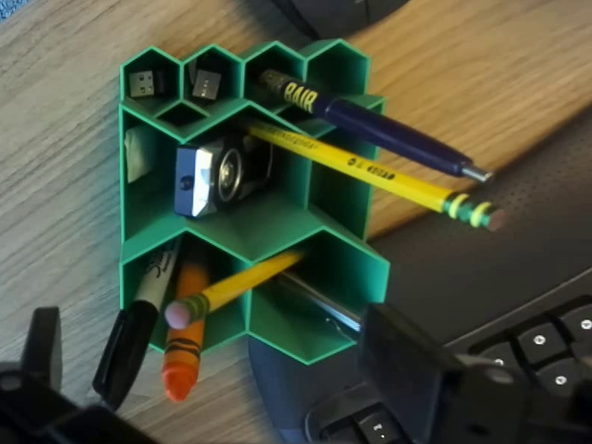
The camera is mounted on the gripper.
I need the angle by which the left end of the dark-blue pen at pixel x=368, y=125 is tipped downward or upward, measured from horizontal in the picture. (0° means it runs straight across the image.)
24 deg up.
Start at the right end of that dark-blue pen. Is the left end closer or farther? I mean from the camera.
Farther.
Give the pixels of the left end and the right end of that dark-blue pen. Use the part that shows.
x=260, y=77 and x=489, y=179
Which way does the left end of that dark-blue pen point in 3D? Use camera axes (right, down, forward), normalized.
(-0.61, -0.47, 0.64)
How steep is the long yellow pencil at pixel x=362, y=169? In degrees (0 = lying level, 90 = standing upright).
61 deg.
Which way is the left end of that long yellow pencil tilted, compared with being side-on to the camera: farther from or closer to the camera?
Farther.
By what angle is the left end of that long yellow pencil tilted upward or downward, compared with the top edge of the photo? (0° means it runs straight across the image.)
21 deg up.
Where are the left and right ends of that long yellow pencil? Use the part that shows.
x=241, y=121 and x=502, y=223
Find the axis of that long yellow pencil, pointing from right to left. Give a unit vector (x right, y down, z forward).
(-0.63, -0.38, 0.67)
